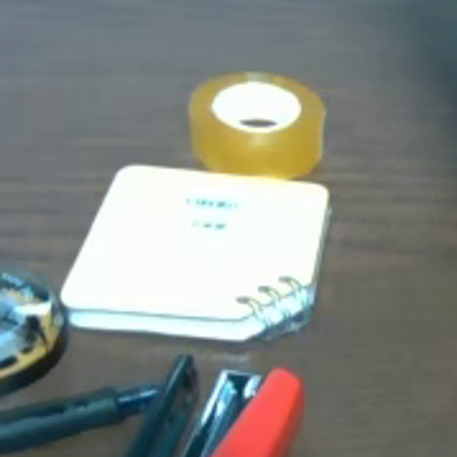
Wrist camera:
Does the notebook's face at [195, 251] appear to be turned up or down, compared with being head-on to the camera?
up

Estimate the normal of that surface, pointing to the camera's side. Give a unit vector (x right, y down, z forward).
[-0.05, -0.77, -0.64]

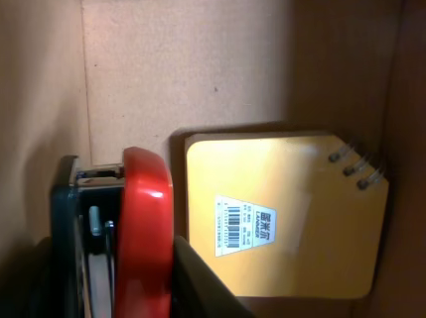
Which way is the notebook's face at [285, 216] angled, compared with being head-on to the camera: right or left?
right

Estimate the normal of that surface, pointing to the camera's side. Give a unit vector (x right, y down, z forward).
[0.15, 0.33, -0.93]

